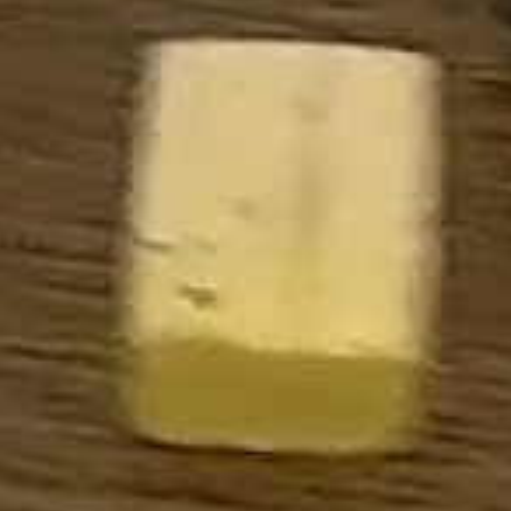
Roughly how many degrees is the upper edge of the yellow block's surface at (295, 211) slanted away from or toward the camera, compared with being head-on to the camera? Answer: 44 degrees away
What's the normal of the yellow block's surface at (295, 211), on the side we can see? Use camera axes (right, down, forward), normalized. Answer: [0.02, -0.68, -0.74]
